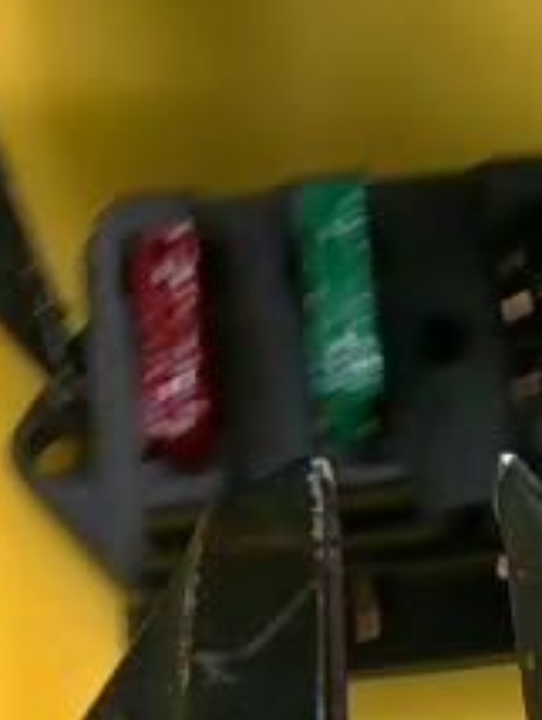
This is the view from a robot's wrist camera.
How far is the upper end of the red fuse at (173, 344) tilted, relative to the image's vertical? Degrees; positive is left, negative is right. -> 7
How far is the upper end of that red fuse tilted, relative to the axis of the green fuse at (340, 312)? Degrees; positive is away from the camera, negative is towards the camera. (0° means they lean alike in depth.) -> -1
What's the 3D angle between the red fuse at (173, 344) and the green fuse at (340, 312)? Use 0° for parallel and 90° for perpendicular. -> 4°
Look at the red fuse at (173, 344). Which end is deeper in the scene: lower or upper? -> the upper end
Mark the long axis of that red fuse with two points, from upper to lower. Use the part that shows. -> (159, 224) and (187, 463)
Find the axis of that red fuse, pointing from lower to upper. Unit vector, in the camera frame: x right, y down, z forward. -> (-0.13, -0.96, 0.26)
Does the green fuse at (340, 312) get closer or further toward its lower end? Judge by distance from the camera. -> closer
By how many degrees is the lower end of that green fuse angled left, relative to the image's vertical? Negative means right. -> -5
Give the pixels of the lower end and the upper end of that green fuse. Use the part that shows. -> (351, 442) and (328, 180)
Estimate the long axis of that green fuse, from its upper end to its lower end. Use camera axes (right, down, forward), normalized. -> (0.07, 0.95, -0.29)
